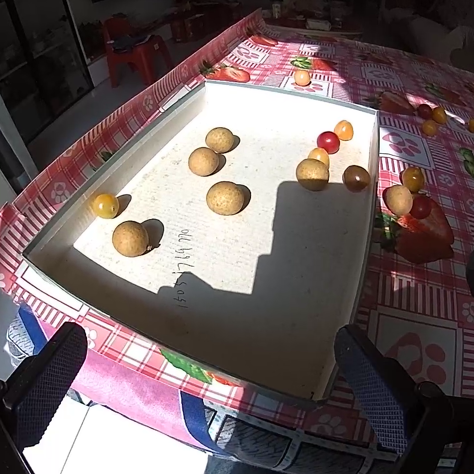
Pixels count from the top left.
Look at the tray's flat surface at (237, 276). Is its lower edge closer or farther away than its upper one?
closer

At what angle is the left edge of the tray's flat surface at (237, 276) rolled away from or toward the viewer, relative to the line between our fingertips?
away from the viewer by 7 deg

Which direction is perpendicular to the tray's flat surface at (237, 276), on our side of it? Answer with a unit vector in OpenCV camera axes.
(-0.03, -0.63, -0.78)

